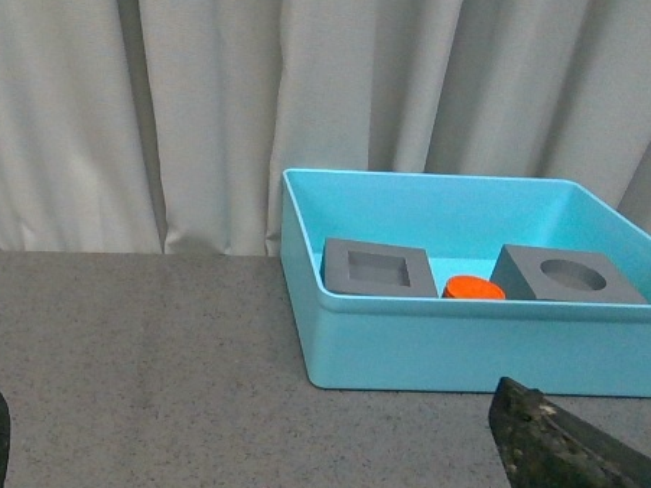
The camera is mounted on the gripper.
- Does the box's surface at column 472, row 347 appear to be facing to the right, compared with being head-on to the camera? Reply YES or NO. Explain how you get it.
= Normal (right, down, forward): (0.17, 0.57, -0.80)
Result: YES
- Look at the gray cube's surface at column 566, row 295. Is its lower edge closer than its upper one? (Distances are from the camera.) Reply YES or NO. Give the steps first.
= Normal (right, down, forward): (0.15, -0.86, -0.48)
Result: YES
